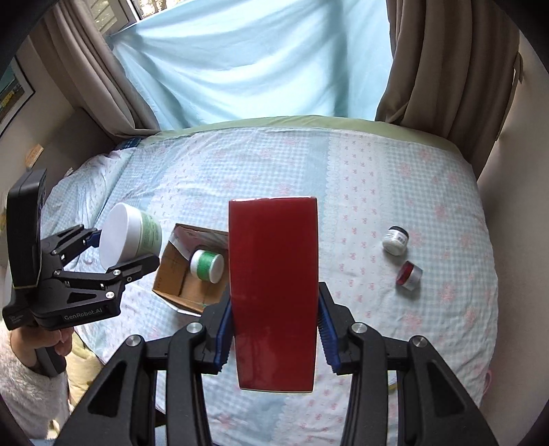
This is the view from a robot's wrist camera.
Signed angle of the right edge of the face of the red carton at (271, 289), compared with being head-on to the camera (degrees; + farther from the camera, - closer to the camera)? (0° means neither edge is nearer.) -10
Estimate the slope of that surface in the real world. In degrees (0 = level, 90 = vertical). 21°.
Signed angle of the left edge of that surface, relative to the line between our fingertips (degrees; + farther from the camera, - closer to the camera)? 9
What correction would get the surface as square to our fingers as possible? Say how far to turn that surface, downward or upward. Turn it downward by 19°.
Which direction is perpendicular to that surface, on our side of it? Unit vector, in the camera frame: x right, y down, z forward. [-0.16, -0.13, -0.98]
